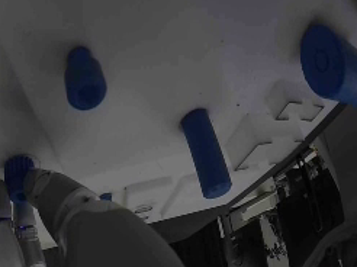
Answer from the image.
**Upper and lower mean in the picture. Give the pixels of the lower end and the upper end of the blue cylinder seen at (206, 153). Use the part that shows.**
(219, 196) and (191, 111)

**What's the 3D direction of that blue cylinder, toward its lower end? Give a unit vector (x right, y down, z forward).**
[0.34, 0.83, -0.45]

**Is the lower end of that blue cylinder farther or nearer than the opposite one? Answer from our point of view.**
nearer

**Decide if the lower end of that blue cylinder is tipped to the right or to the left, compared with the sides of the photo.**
to the right

